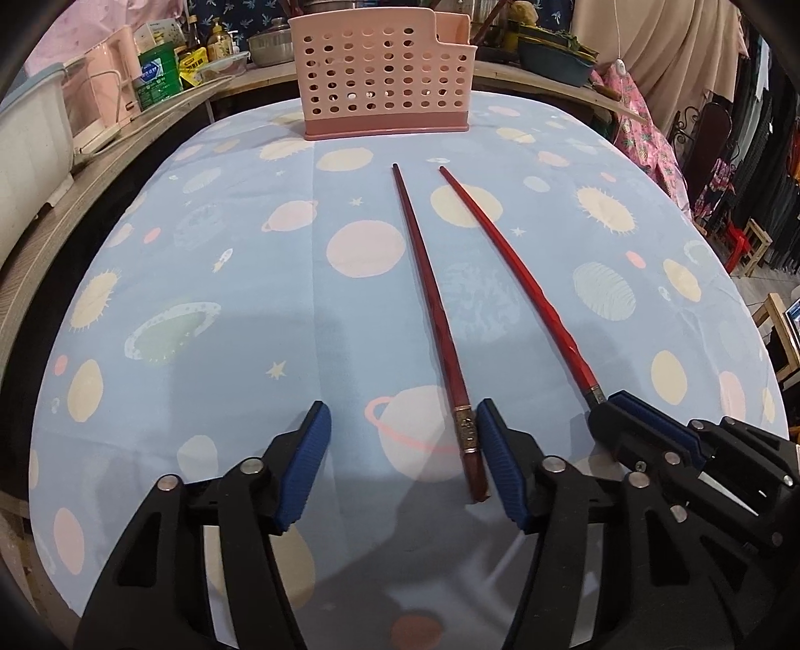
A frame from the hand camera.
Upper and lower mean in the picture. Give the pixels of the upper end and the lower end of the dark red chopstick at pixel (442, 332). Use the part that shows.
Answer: (394, 164) and (481, 501)
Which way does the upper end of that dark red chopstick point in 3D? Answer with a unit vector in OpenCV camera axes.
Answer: [-0.15, -0.83, 0.53]
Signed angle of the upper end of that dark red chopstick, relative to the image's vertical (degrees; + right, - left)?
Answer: -15
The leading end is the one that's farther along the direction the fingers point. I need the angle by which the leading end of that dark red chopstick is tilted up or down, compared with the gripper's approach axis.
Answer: Up by 42°.
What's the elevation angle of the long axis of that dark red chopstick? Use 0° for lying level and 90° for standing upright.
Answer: 0°.
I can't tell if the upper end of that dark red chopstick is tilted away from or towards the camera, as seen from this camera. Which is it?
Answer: Away.
